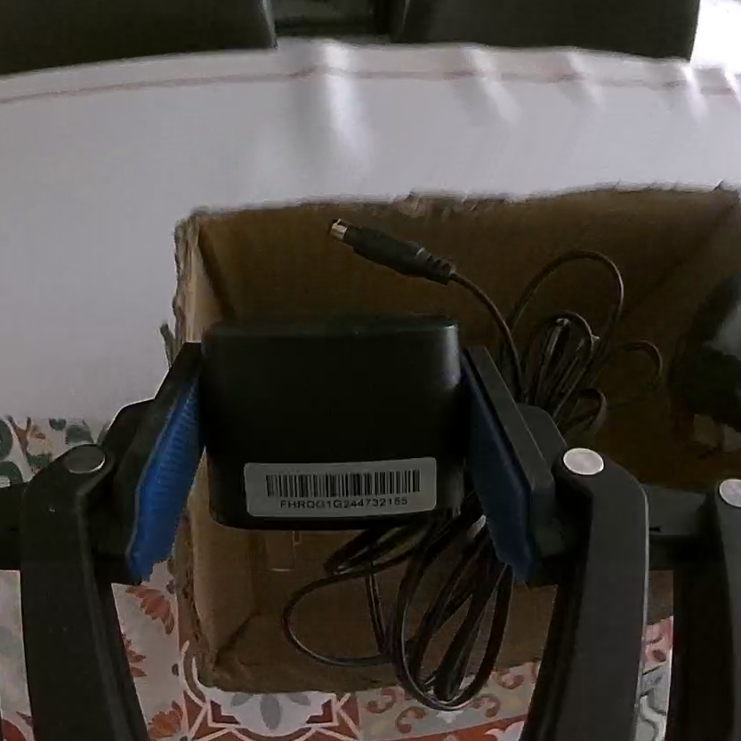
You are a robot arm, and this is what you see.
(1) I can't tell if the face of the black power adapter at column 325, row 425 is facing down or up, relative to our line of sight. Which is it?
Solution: Down
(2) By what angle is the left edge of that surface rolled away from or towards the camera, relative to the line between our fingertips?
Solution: 3° away
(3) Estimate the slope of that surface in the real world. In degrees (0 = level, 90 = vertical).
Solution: 21°
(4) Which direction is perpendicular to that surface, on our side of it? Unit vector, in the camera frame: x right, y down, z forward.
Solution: (0.03, 0.08, -1.00)
